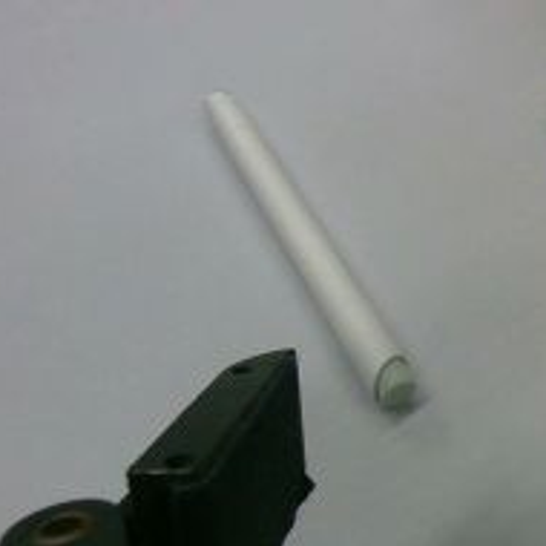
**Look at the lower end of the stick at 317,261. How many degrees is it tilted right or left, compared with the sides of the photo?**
right by 32 degrees

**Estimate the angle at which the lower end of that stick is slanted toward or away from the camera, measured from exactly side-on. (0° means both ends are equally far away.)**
toward the camera by 50 degrees

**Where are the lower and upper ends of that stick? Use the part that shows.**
410,410 and 212,92

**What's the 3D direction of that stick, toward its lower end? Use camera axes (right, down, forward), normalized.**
(0.32, 0.62, -0.72)

